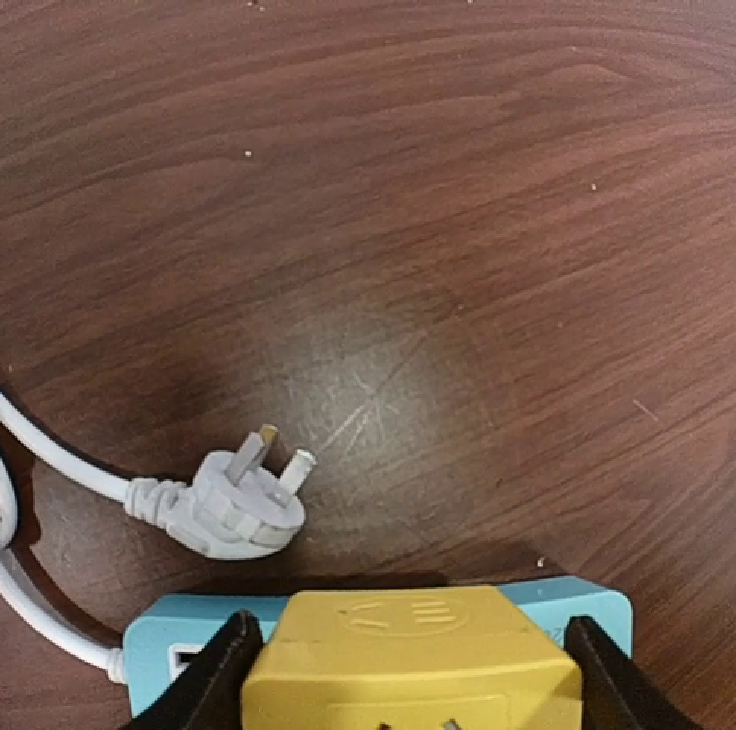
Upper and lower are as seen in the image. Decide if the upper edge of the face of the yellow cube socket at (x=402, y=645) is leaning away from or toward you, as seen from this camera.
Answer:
away
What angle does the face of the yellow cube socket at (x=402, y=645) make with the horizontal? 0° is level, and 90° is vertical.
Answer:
87°
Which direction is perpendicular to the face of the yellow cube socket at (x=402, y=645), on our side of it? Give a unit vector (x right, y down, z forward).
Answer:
(-0.02, -0.99, 0.14)
